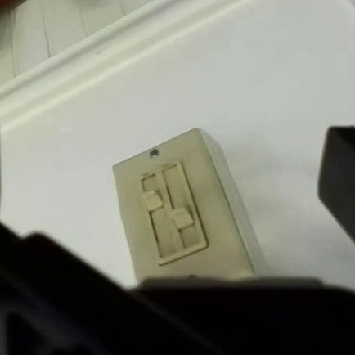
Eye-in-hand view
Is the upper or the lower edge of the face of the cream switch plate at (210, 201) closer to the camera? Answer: the lower edge
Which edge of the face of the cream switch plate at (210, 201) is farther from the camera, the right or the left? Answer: the left edge
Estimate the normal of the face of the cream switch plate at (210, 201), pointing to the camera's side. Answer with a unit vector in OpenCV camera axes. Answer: x=-0.35, y=-0.50, z=-0.79
